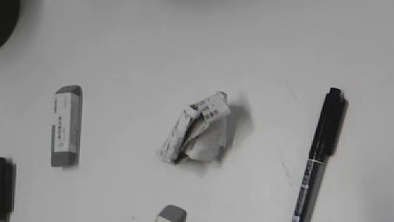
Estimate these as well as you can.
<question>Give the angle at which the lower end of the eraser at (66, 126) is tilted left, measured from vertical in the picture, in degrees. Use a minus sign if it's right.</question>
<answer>4</answer>
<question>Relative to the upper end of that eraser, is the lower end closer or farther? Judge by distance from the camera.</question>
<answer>Closer.</answer>
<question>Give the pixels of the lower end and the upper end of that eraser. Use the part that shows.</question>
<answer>(63, 167) and (69, 84)</answer>
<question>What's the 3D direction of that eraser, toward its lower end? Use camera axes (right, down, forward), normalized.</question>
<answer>x=-0.05, y=0.96, z=-0.28</answer>
